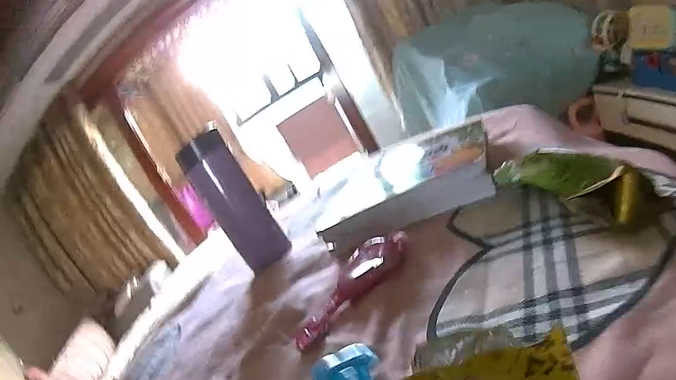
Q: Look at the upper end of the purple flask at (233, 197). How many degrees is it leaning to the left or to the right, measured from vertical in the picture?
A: Left by 29°.
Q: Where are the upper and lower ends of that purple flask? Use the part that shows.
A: (198, 131) and (273, 263)
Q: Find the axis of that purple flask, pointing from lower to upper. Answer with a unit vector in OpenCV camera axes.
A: (-0.47, -0.88, -0.12)
